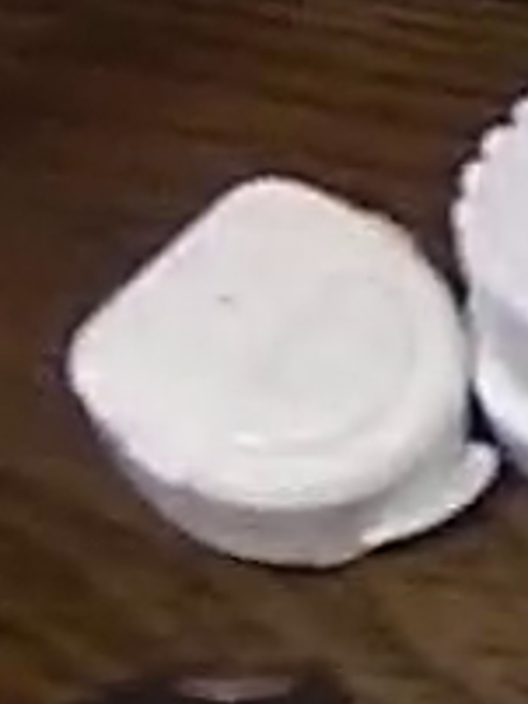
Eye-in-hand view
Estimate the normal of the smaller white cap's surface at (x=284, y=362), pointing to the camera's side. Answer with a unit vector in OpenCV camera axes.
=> [-0.13, -0.58, -0.80]
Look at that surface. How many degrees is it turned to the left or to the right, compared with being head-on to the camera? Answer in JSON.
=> {"direction": "left", "degrees": 9}
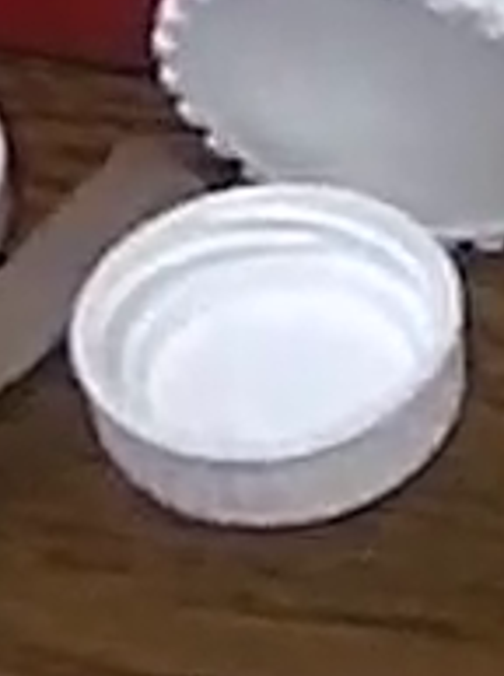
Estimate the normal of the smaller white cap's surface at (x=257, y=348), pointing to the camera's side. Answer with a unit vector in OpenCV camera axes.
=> [-0.14, -0.61, -0.78]
